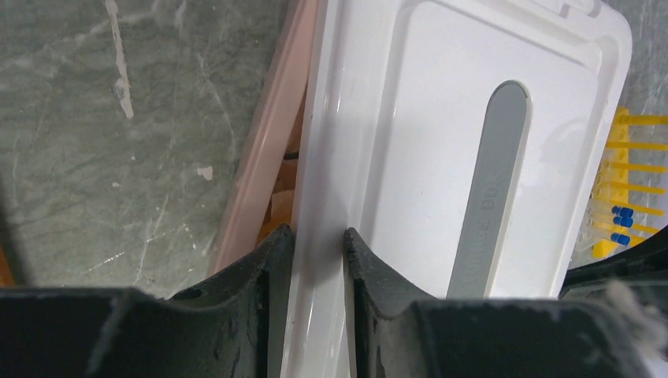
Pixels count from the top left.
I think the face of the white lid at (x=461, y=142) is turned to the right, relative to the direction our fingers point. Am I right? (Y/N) Y
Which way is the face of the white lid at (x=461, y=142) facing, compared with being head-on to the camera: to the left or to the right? to the right
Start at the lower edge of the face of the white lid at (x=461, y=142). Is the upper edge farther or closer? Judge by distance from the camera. closer
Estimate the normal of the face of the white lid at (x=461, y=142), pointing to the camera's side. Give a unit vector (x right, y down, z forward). x=0.43, y=0.21, z=-0.88
